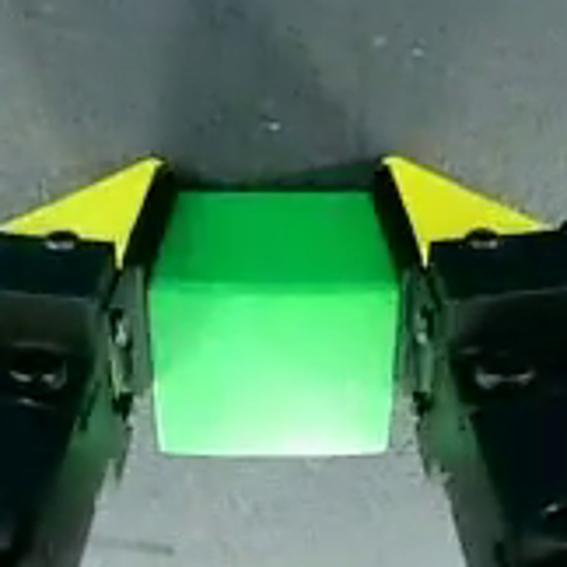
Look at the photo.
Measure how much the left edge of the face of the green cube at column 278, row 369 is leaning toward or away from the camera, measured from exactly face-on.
3 deg toward the camera.
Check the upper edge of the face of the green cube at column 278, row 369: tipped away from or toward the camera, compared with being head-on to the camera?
Toward the camera.
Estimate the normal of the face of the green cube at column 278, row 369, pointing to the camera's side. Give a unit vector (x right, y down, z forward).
x=0.04, y=0.47, z=-0.88
